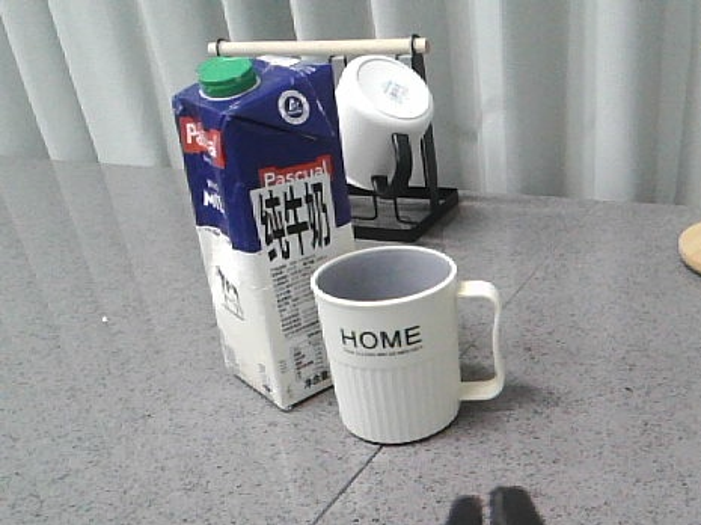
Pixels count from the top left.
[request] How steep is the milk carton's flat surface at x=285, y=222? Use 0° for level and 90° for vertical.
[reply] 88°
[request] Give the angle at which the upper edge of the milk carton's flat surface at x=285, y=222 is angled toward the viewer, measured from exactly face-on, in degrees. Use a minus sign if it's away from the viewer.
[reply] 16
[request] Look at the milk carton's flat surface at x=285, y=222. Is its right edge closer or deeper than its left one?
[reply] deeper
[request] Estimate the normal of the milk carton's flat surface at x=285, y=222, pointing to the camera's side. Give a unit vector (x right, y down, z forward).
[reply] x=0.57, y=0.28, z=-0.77
